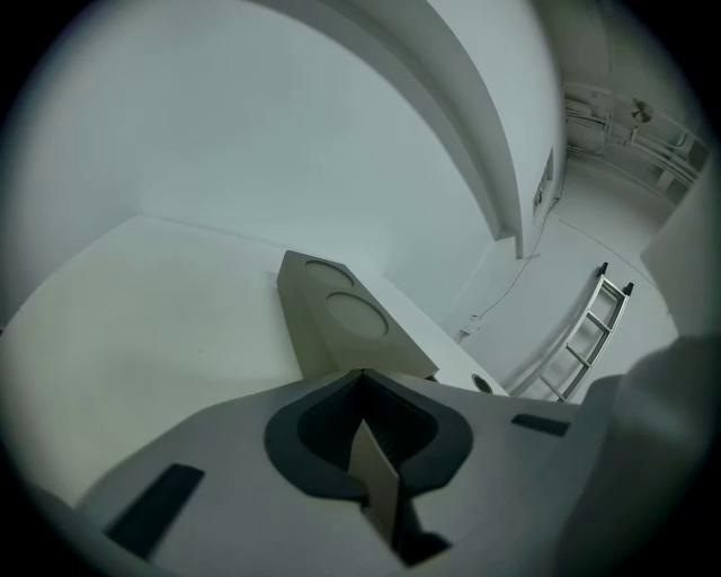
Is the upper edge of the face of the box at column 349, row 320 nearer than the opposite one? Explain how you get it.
Normal (right, down, forward): (0.44, -0.82, -0.36)
Result: No
